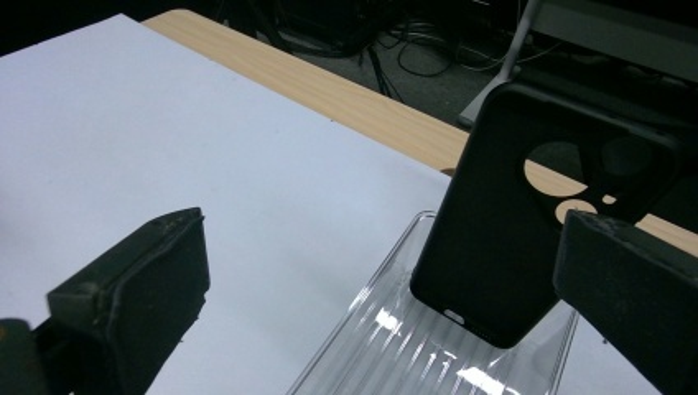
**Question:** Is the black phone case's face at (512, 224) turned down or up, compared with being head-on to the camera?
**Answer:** Down.

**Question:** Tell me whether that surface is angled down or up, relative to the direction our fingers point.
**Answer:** Down.

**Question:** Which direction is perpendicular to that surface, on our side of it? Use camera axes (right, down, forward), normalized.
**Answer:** (-0.50, 0.53, -0.69)

